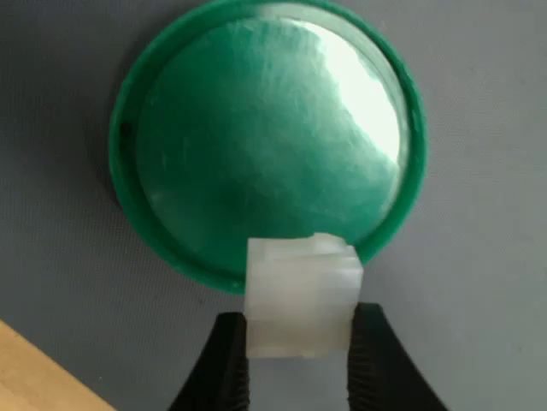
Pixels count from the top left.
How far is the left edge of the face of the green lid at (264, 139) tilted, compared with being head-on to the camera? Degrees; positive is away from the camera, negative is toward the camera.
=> -3
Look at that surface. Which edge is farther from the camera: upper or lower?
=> lower
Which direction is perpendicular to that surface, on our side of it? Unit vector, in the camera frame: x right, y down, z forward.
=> (0.07, 0.42, -0.91)
